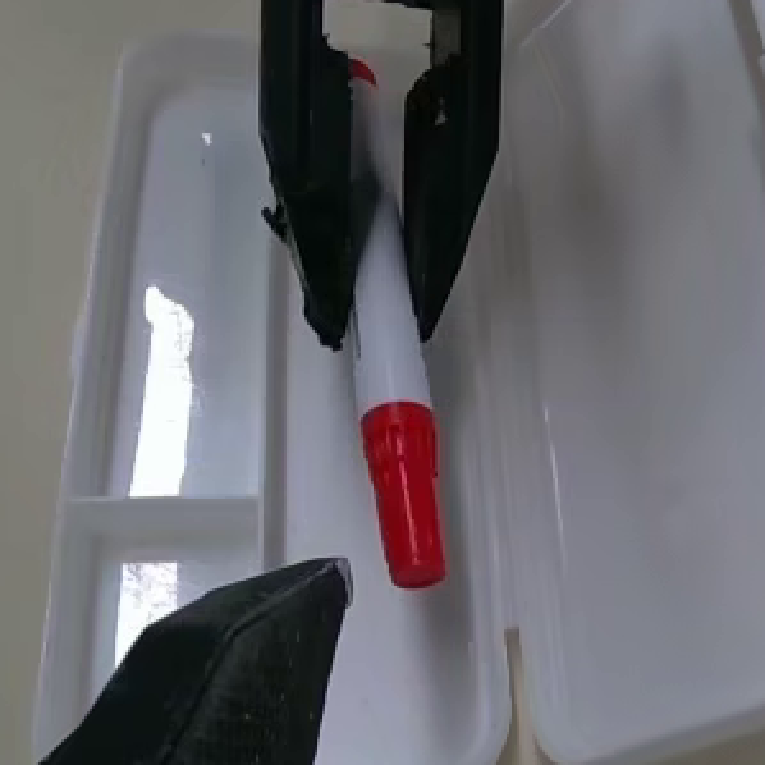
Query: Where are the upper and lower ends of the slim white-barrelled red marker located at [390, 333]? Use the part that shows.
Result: [363, 59] and [417, 588]
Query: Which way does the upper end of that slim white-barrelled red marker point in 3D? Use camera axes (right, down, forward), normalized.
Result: x=-0.07, y=-0.83, z=0.55
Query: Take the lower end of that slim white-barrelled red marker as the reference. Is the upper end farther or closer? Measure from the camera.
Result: Farther
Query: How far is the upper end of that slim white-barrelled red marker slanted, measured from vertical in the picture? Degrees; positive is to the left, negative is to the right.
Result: 6
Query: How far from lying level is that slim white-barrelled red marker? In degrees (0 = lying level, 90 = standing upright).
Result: 2 degrees
